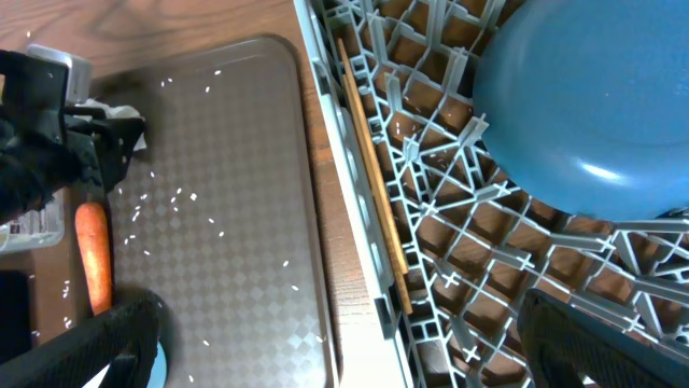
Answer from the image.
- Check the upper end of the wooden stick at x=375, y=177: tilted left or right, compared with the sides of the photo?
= left
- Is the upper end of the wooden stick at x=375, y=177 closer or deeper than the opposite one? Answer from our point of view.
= deeper
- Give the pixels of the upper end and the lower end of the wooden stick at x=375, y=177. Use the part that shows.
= x=337, y=40 and x=412, y=313
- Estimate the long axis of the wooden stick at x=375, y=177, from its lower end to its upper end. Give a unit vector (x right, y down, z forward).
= x=-0.25, y=-0.96, z=0.13
